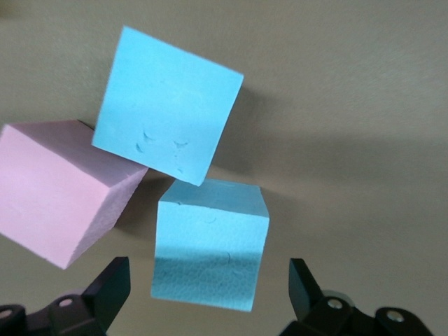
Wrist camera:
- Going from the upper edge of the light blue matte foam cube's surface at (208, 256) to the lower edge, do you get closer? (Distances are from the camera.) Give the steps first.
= Normal (right, down, forward): (-0.02, 0.19, -0.98)
Result: No
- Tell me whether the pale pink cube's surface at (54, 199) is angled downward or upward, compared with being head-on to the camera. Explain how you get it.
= Normal (right, down, forward): (-0.04, 0.22, -0.97)
Result: Down
